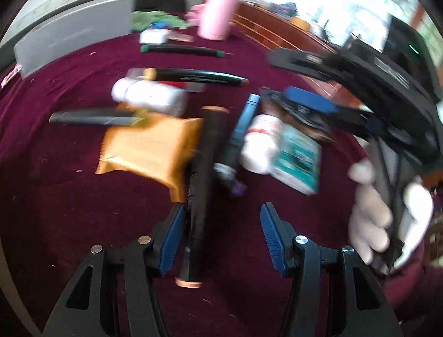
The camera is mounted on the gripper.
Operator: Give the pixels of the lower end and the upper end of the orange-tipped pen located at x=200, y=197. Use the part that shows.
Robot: x=188, y=288 and x=215, y=106
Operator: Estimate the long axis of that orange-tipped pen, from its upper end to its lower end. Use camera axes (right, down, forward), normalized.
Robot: (-0.11, 0.91, -0.40)
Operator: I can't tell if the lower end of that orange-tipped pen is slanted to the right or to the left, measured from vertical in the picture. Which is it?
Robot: To the left
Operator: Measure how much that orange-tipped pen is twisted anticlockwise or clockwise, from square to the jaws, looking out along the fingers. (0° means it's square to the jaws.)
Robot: 8 deg clockwise
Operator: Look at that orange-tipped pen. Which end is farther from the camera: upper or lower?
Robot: The upper end
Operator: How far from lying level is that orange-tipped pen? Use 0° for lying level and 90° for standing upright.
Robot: 6 deg
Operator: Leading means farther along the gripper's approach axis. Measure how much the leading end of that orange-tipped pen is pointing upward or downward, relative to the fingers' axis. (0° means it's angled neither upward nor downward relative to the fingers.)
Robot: 49 deg upward
